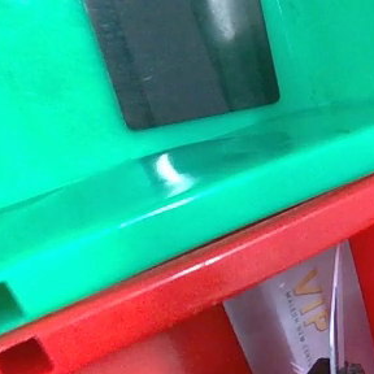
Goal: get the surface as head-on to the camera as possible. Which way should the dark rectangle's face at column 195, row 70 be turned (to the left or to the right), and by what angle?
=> turn it left by 19 degrees
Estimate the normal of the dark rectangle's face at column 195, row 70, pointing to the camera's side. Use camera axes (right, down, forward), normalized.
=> [0.31, 0.04, -0.95]
